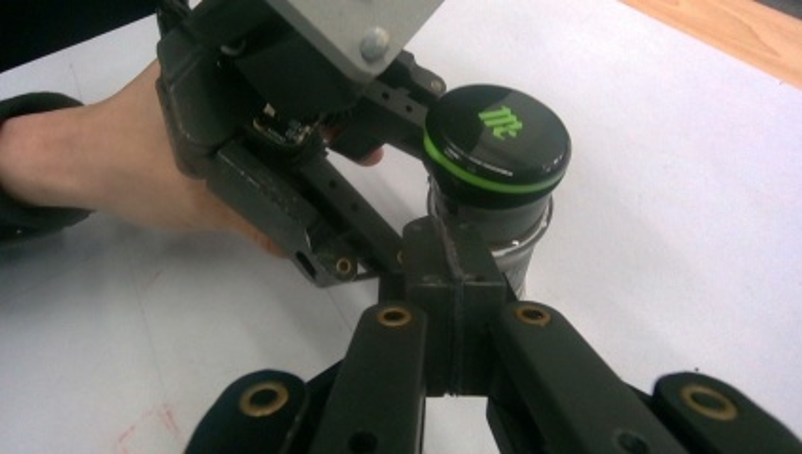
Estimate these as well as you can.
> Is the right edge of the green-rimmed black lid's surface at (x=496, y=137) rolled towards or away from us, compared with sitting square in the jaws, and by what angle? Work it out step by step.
Normal (right, down, forward): (0.02, -0.54, -0.84)
Line between the fingertips: (1.00, 0.01, 0.01)
Result: Away by 1 degree.
